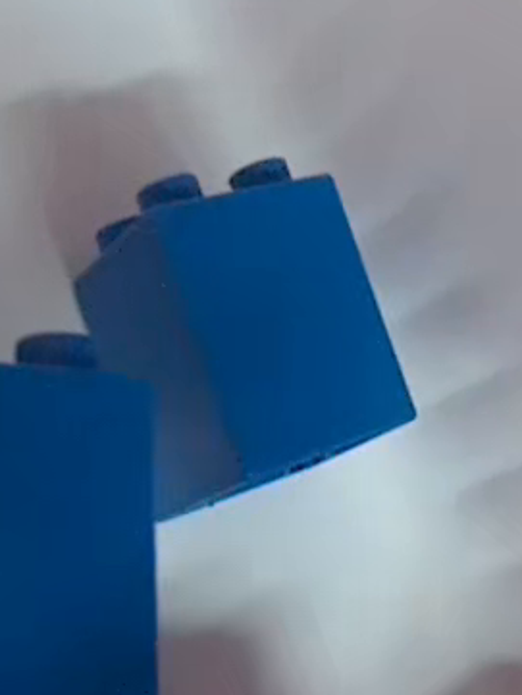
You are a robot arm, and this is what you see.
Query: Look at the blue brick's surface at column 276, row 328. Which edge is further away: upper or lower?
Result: Upper.
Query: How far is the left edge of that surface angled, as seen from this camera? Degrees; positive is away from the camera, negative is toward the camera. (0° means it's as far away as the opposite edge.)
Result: -27
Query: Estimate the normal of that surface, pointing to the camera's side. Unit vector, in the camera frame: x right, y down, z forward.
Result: [0.43, -0.29, -0.86]
